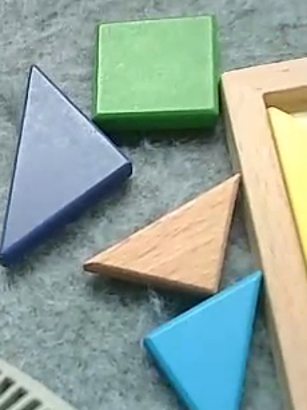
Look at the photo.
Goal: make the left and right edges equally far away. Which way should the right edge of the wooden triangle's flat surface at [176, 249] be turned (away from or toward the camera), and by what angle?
Turn it 4 degrees toward the camera
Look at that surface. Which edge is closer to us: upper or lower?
The lower edge
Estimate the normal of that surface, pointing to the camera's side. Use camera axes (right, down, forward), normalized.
[0.03, -0.40, -0.91]
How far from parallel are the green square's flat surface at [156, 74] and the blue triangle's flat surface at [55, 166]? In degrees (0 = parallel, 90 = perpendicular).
1 degree
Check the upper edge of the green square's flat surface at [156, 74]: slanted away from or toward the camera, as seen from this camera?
Away from the camera
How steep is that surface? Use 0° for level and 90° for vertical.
0 degrees
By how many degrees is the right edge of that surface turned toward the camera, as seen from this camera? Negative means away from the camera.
0
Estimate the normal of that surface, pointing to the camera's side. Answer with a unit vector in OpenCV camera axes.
[0.02, -0.41, -0.91]
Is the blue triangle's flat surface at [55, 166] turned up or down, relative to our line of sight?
Up
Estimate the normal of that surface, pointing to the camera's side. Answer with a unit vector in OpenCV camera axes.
[0.03, -0.40, -0.92]
